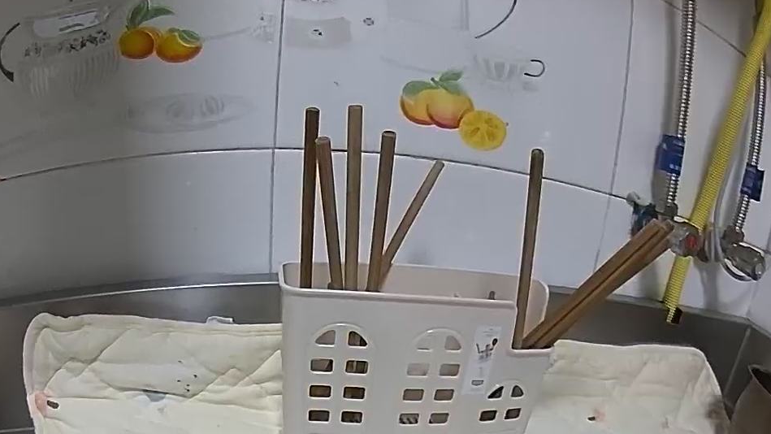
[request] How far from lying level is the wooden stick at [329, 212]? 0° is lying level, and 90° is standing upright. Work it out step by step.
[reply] Ends: lower [337, 289]; upper [322, 136]
Axis, upper to lower (right, down, forward): (0.00, 0.85, 0.53)
Up: (0.10, -0.98, -0.16)
Result: 66°.
